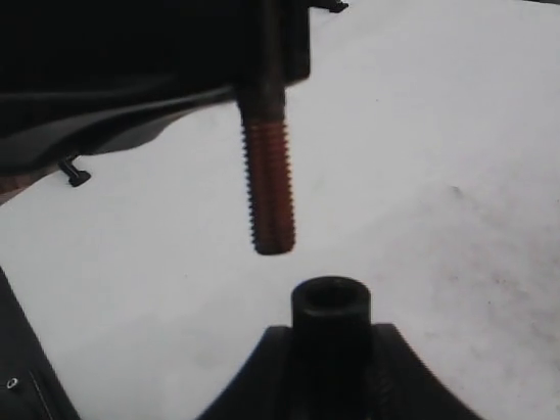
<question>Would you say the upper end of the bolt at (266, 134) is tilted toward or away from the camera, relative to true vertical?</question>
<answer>Away</answer>
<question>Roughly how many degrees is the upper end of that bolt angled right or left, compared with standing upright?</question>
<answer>25° right</answer>
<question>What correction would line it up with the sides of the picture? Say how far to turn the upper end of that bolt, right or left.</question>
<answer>Turn it 2° right</answer>
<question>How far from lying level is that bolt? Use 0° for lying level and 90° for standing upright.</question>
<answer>56°</answer>
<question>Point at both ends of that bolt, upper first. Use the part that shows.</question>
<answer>(262, 0) and (269, 255)</answer>
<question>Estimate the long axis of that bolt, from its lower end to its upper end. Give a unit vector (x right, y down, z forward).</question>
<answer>[-0.02, -0.97, -0.23]</answer>
